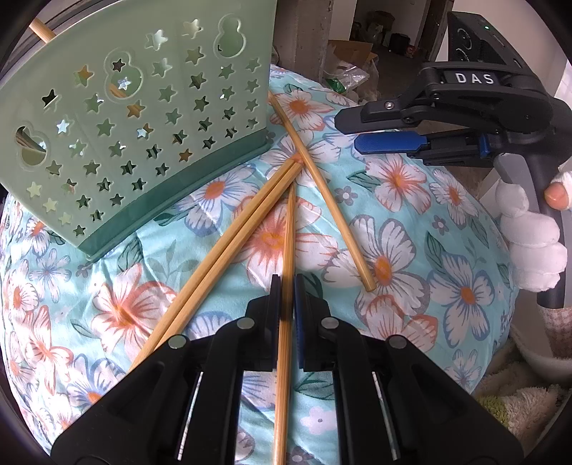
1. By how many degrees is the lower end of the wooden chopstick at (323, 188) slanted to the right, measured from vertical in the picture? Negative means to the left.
28
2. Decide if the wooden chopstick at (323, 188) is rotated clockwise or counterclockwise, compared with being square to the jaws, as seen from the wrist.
CCW
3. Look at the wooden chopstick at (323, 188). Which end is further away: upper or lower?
Upper
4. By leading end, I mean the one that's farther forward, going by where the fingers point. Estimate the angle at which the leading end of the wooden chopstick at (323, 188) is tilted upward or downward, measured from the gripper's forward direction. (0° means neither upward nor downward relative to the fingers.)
49 degrees up
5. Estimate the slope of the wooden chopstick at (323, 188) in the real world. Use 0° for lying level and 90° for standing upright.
5 degrees
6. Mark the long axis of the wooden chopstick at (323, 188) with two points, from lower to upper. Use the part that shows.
(372, 291) and (267, 91)
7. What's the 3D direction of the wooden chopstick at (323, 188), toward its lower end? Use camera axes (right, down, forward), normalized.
(0.33, 0.86, -0.38)
